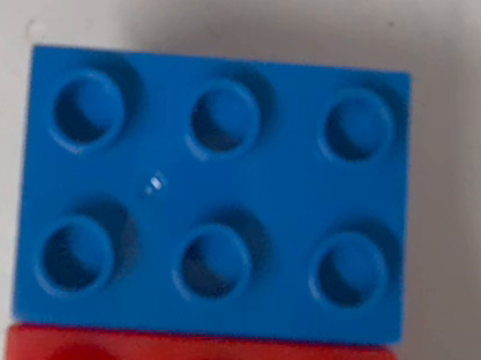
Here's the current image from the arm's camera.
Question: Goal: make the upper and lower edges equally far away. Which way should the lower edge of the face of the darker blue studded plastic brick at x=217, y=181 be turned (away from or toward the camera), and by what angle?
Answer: Turn it away from the camera by 4°.

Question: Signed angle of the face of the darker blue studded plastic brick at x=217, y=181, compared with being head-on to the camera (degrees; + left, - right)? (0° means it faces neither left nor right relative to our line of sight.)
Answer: -1

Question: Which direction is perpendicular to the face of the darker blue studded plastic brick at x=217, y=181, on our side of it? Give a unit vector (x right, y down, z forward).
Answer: [0.05, -0.08, -1.00]

